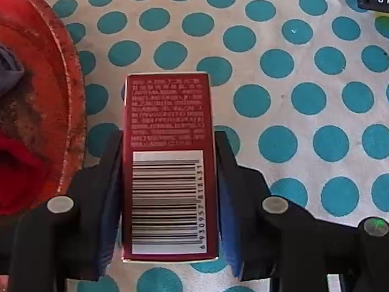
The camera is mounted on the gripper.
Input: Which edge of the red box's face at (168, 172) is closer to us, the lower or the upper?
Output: The lower edge
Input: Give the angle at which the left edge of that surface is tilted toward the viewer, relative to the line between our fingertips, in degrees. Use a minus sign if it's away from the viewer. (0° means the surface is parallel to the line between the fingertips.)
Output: -2
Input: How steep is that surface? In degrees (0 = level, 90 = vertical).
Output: 10 degrees
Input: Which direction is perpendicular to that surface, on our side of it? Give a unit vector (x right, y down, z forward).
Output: (0.06, -0.22, -0.97)
